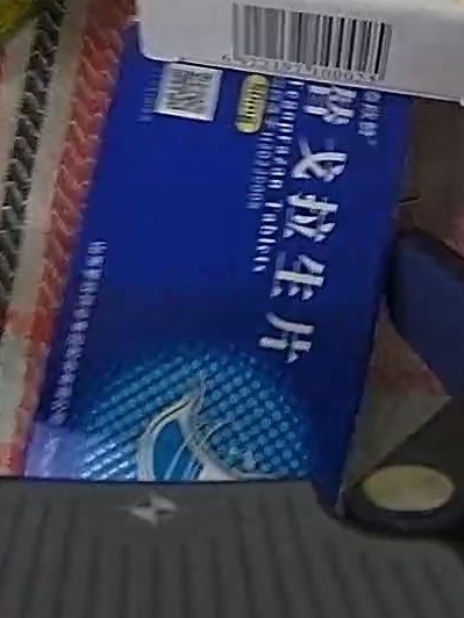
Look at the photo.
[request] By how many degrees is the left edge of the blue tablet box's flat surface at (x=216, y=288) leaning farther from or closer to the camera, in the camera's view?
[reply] 2 degrees farther.
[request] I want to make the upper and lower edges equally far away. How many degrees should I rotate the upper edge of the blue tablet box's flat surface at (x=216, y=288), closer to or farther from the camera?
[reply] Turn it 7 degrees closer to the camera.
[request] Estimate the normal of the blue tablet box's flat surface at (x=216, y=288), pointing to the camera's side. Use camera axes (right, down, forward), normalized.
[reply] [-0.02, -0.09, -1.00]
